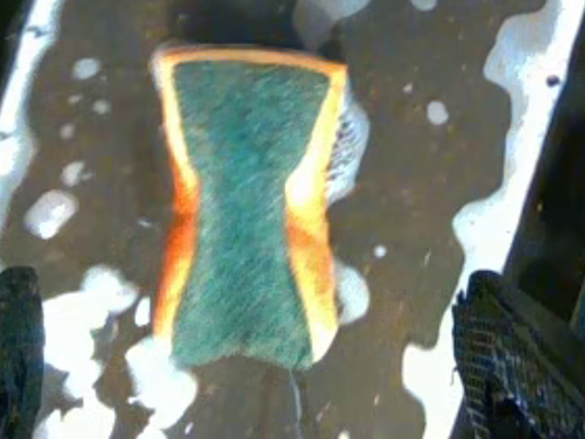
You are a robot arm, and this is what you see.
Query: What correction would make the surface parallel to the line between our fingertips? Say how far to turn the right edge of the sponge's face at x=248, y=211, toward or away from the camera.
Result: turn it 1° away from the camera
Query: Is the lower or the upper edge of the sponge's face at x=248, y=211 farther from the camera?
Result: the lower edge
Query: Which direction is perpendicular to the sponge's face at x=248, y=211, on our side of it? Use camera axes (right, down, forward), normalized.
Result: (0.04, 0.24, -0.97)
